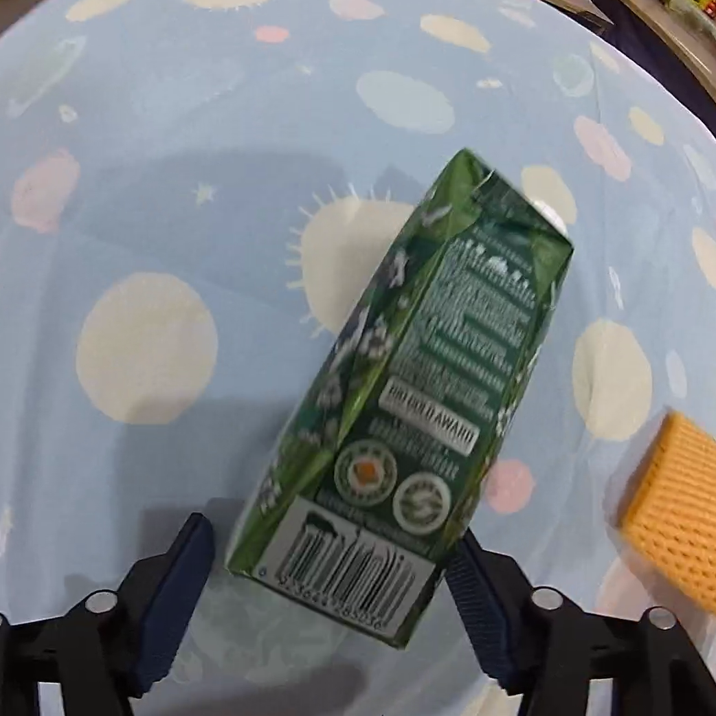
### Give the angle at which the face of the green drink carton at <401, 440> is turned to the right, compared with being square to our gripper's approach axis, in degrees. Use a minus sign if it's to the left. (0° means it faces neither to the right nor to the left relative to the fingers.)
5

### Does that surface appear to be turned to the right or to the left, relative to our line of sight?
right

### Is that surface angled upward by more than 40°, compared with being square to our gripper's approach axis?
no

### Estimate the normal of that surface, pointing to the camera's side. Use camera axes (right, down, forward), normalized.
[0.17, -0.11, -0.98]

